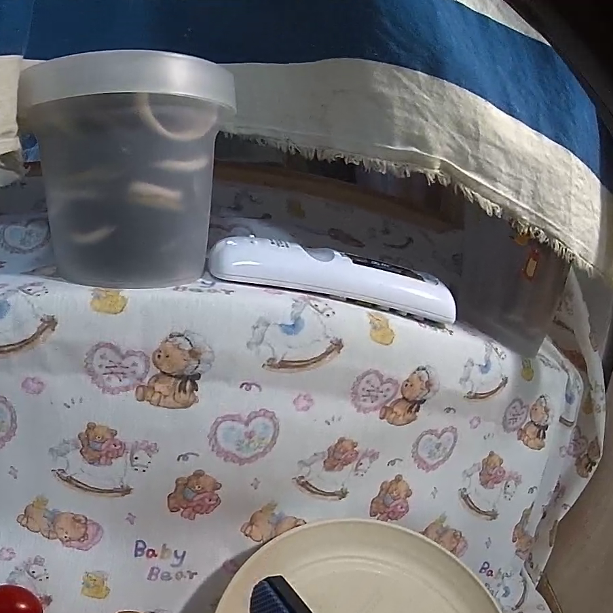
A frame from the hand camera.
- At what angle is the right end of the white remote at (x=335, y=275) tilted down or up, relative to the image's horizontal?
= down by 13 degrees
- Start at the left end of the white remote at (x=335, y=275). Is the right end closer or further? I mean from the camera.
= further
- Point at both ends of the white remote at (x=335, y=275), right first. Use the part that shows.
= (x=457, y=312) and (x=208, y=252)
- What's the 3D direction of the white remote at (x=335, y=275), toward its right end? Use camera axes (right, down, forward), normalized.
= x=0.96, y=0.15, z=0.21
